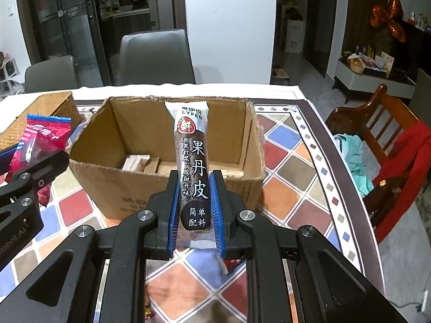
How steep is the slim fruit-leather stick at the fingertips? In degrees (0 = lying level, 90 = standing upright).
19°
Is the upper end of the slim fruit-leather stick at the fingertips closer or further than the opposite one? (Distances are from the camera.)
further
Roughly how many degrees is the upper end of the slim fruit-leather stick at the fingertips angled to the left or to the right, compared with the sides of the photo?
4° to the left
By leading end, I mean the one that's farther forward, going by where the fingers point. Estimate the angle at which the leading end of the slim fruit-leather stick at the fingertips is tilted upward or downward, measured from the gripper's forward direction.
40° upward
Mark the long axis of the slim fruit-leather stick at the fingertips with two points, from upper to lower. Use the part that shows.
[188, 100] and [198, 251]
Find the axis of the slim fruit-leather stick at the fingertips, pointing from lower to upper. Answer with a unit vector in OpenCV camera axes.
(-0.11, -0.92, 0.39)
